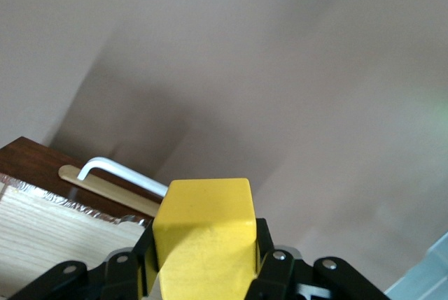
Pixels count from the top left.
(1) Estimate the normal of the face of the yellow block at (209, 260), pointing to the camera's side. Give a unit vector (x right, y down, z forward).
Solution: x=0.01, y=0.29, z=-0.96
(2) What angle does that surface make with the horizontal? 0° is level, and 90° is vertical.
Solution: 11°
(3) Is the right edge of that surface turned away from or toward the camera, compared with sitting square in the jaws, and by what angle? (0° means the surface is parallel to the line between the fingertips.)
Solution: 0°
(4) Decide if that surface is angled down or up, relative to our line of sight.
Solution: down
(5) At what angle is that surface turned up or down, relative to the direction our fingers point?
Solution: 7° down
